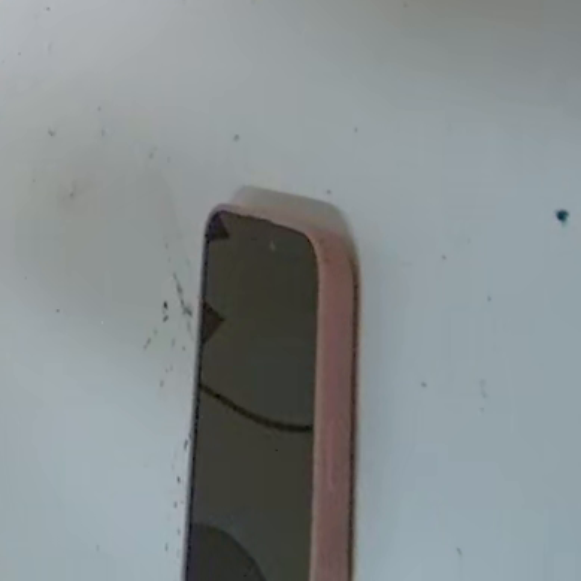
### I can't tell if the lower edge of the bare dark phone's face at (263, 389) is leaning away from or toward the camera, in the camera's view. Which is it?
Toward.

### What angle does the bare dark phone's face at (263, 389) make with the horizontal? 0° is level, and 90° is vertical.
1°.

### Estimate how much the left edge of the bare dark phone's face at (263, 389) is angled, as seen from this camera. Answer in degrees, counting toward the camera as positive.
-58

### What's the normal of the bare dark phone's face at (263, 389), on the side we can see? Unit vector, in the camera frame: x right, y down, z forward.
(-0.84, -0.12, -0.54)

